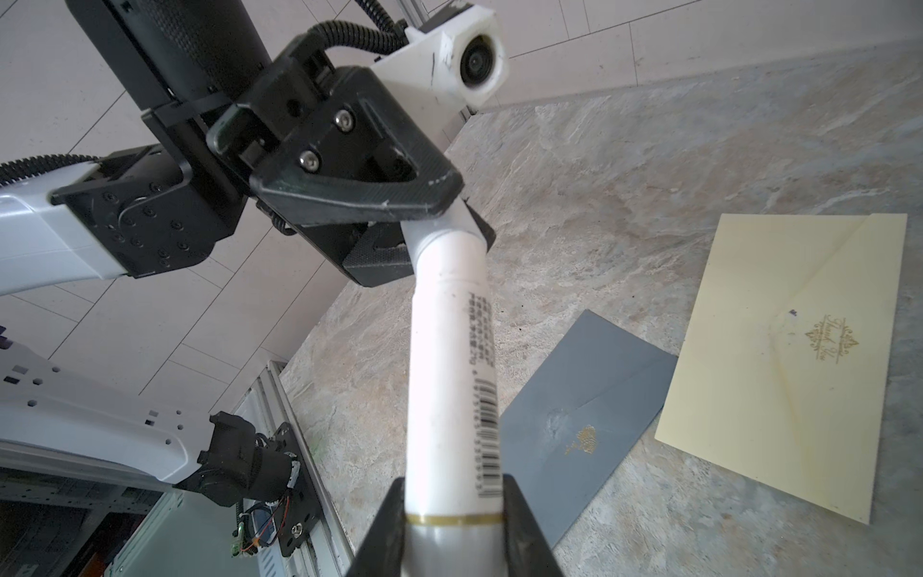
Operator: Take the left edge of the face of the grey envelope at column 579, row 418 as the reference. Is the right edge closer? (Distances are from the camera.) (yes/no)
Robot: yes
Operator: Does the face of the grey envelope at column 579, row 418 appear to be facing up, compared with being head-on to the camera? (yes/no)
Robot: yes
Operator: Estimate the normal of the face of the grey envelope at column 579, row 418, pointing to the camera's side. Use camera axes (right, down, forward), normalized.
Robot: x=-0.51, y=-0.56, z=-0.65
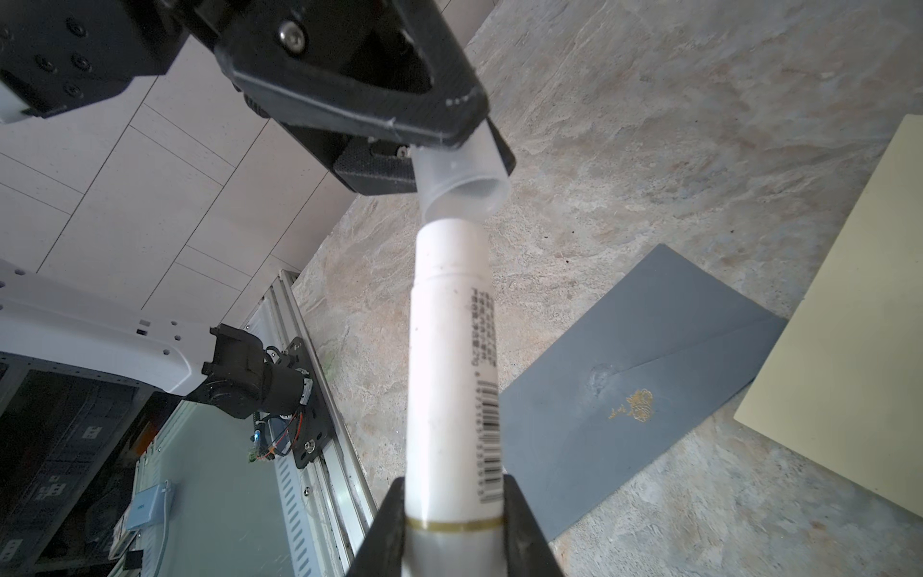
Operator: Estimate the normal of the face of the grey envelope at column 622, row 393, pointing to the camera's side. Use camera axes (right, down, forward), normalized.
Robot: x=-0.52, y=-0.43, z=-0.74
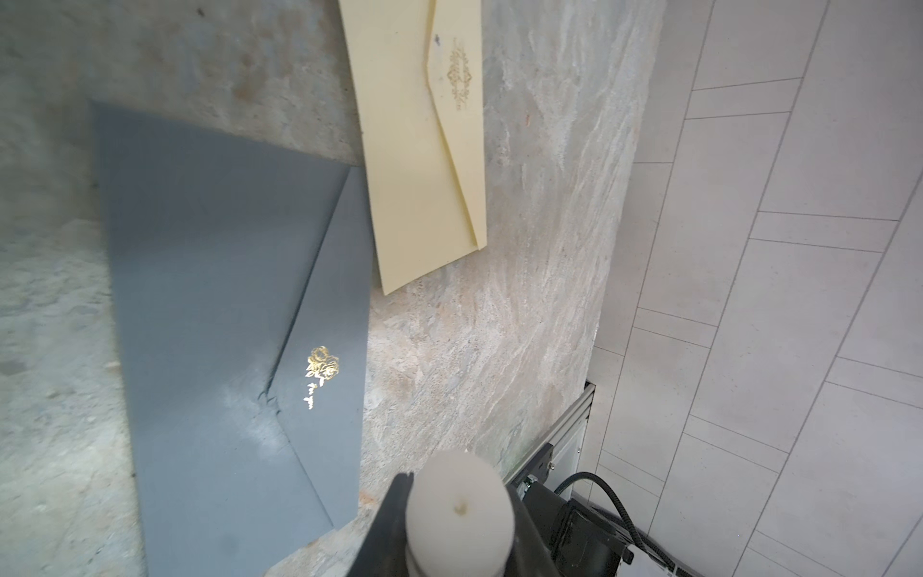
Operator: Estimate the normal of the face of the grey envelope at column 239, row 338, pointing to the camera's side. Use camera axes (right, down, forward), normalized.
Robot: x=0.75, y=0.22, z=-0.62
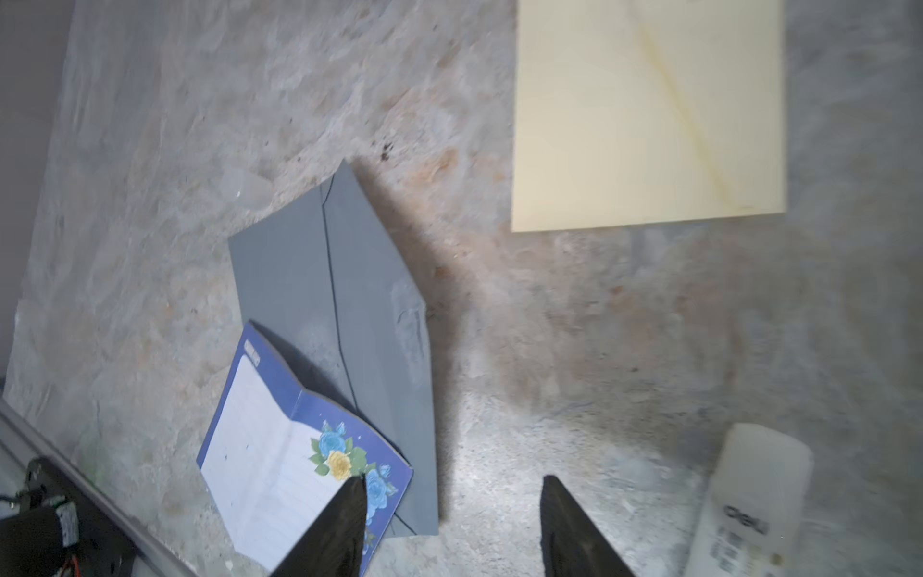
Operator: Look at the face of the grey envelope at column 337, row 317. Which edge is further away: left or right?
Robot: left
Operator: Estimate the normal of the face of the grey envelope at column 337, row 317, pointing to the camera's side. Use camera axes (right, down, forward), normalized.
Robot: x=-0.35, y=-0.11, z=-0.93
